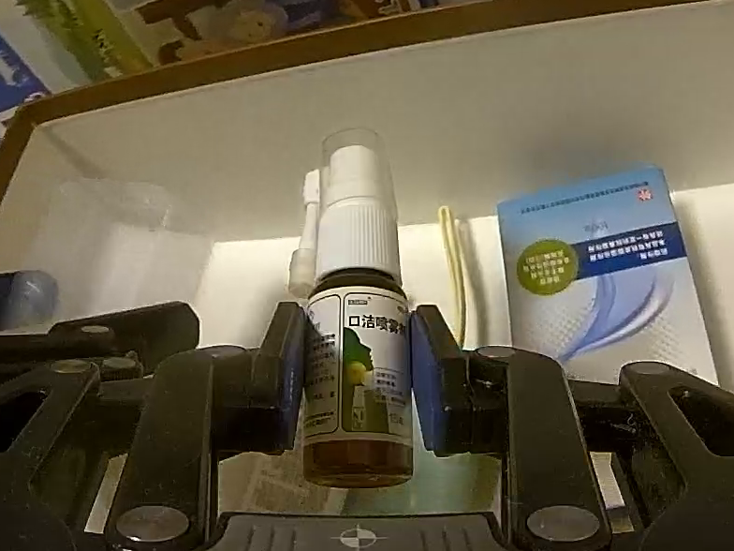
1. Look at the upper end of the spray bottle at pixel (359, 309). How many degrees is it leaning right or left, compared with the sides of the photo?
left by 1 degree
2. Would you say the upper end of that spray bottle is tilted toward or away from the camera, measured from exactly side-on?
away
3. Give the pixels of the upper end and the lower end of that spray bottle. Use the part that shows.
(355, 130) and (363, 486)
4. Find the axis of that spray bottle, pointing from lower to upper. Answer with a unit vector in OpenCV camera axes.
(-0.03, -0.85, 0.53)
